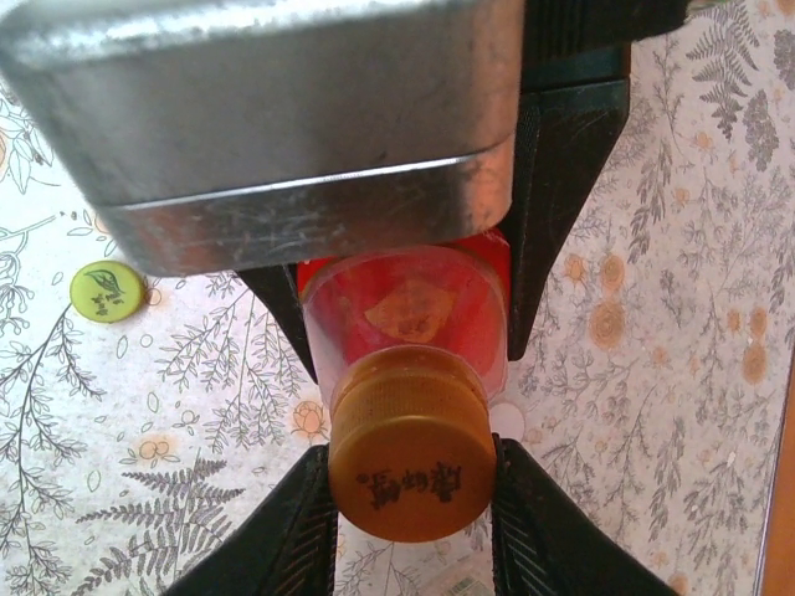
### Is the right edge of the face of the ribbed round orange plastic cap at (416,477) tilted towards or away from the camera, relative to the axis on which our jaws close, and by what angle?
Away by 3 degrees

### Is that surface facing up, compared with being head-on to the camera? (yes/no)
No

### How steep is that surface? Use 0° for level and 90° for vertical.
29 degrees

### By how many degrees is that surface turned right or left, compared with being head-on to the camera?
Right by 6 degrees

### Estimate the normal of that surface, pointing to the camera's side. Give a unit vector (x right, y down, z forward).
x=0.05, y=0.36, z=-0.93

